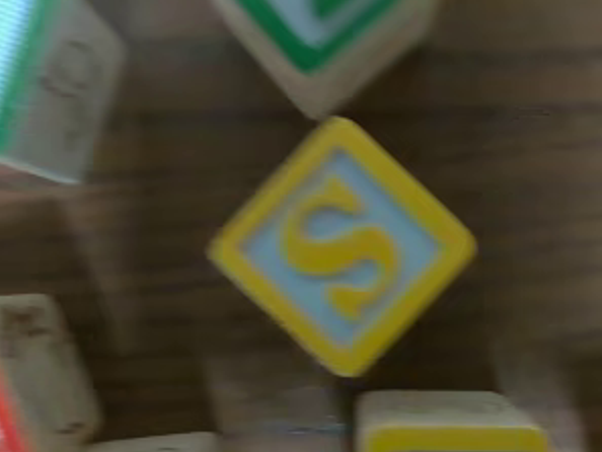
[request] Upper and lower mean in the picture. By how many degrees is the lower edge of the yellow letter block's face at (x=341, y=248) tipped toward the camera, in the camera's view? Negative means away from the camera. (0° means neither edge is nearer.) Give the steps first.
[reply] Normal (right, down, forward): (-0.07, -0.08, -0.99)
Result: 3
